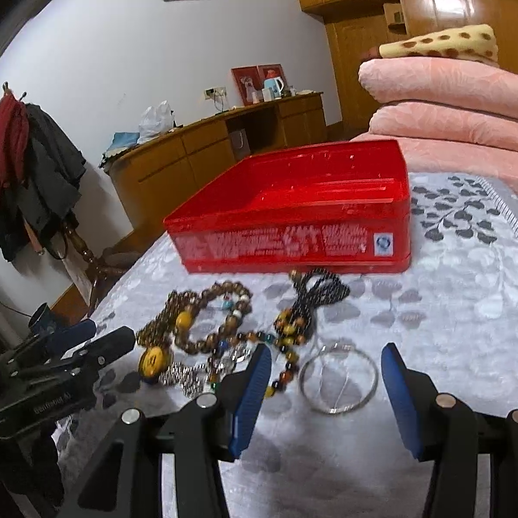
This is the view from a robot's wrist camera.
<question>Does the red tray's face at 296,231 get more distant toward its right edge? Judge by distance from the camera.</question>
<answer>No</answer>
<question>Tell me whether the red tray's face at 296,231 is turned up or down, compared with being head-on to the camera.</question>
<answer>Down</answer>
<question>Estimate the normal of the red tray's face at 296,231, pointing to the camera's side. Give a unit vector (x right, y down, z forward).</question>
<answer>[-0.38, 0.59, -0.71]</answer>
